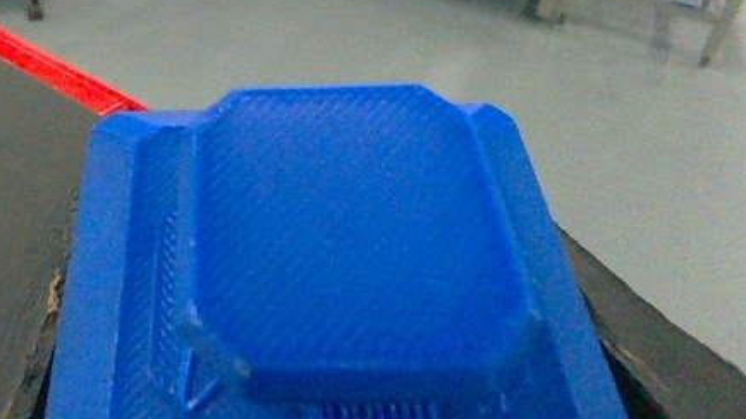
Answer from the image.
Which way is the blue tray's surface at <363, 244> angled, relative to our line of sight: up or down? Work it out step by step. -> Normal (right, down, forward): (0.23, -0.41, -0.88)
Result: up
